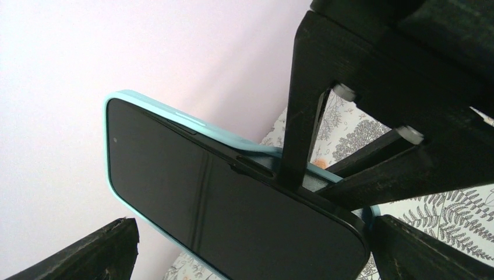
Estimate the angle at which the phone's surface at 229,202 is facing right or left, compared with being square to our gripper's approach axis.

27° left.

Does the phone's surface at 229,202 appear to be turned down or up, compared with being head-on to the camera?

Down.

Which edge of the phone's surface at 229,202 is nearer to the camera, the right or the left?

Right.

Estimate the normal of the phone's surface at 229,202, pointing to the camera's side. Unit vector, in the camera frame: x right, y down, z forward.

(-0.47, 0.33, -0.82)

